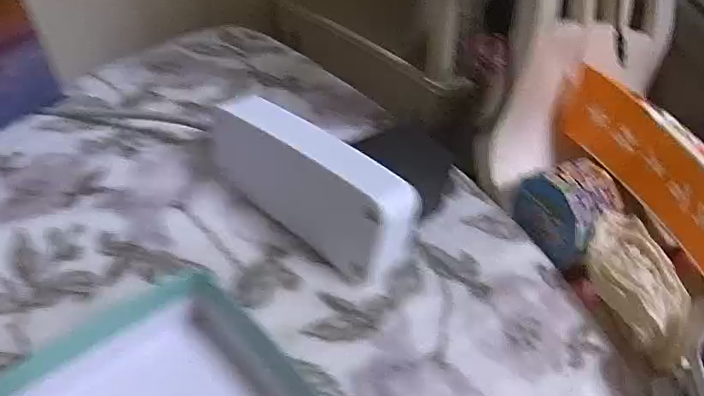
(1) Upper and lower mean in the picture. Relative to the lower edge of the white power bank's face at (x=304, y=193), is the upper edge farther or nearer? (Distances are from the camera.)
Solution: nearer
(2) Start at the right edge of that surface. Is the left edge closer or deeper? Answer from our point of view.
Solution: deeper
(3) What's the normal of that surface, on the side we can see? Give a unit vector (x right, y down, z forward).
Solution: x=-0.62, y=0.30, z=-0.73
